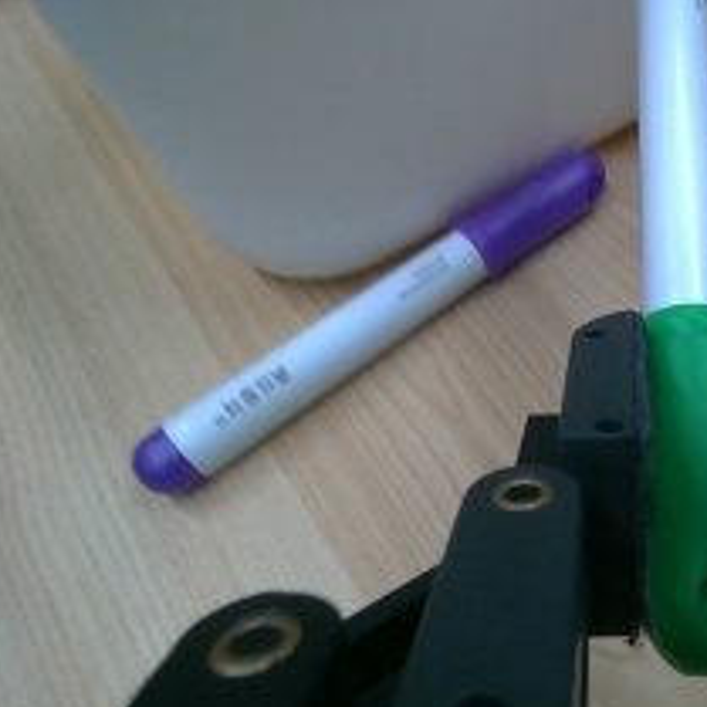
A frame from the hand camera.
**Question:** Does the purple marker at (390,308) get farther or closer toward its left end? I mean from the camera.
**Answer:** closer

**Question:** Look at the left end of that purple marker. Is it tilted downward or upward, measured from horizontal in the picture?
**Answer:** down

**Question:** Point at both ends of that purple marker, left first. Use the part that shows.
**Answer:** (144,483) and (598,161)

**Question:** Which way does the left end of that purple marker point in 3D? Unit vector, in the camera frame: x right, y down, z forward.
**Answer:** x=-0.79, y=0.60, z=-0.10

